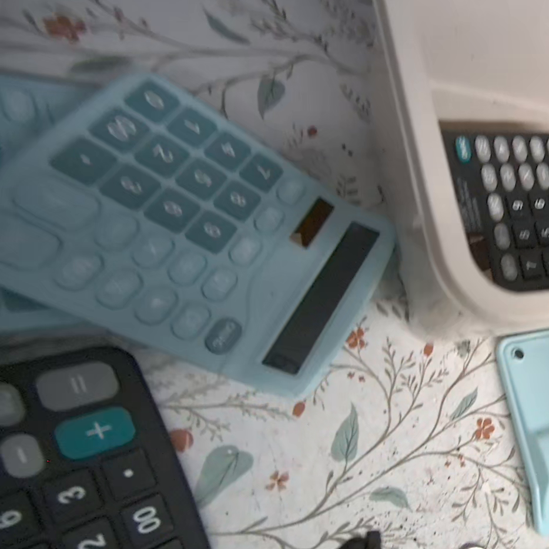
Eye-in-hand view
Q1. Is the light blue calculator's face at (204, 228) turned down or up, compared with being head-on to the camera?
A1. Up

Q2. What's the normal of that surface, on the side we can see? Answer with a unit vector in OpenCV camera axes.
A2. x=0.07, y=-0.32, z=-0.95

